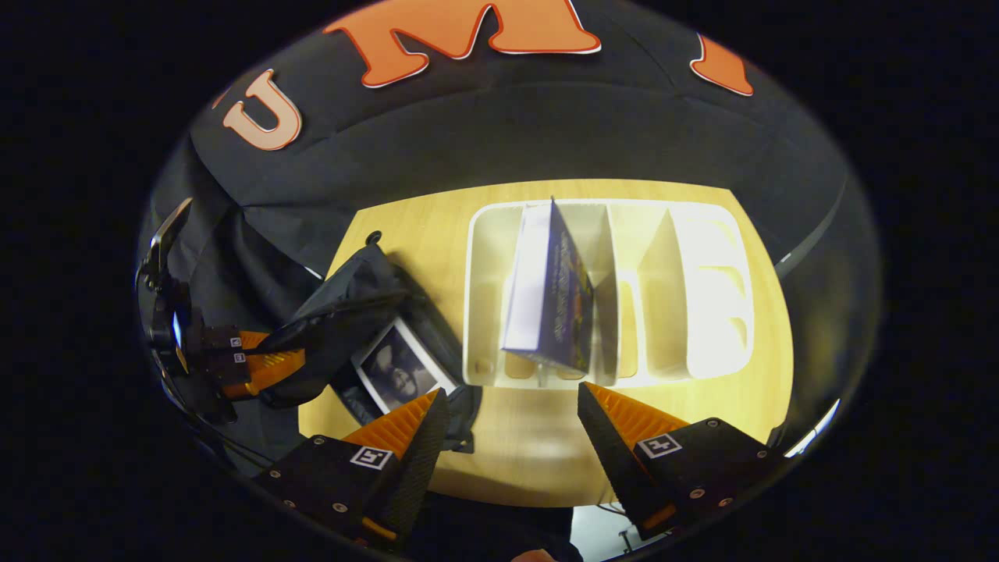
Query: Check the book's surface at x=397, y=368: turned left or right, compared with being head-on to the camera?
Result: left
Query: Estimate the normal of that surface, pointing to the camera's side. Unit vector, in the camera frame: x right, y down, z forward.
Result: [-0.23, -0.32, -0.92]
